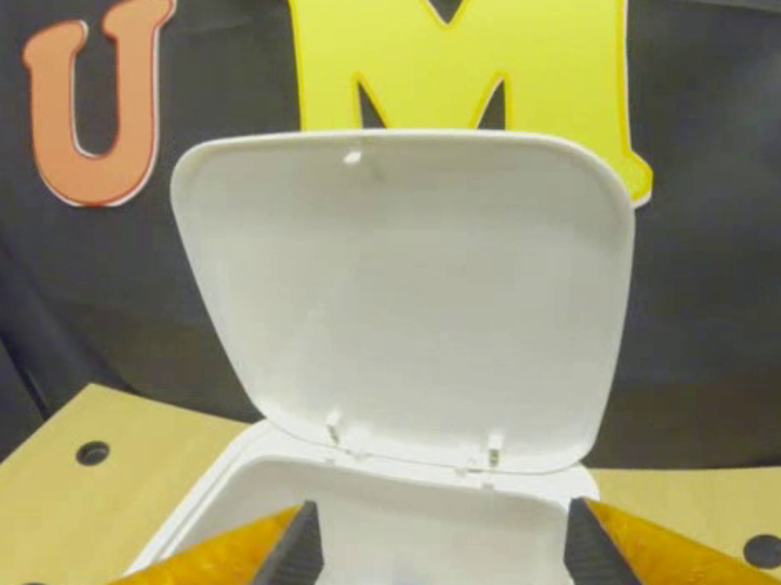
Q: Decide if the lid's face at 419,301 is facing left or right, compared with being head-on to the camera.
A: left
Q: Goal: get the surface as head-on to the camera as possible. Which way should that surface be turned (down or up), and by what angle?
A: turn it 35° up
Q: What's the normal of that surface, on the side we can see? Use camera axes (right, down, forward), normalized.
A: [-0.30, 0.54, -0.79]
